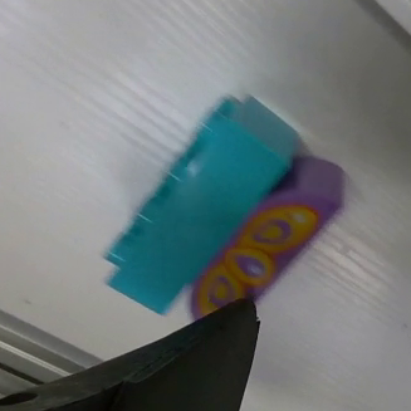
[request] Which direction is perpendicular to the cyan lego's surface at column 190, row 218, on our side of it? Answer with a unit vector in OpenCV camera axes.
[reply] x=-0.30, y=0.35, z=-0.89
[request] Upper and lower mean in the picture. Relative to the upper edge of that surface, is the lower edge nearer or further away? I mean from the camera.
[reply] Further away.
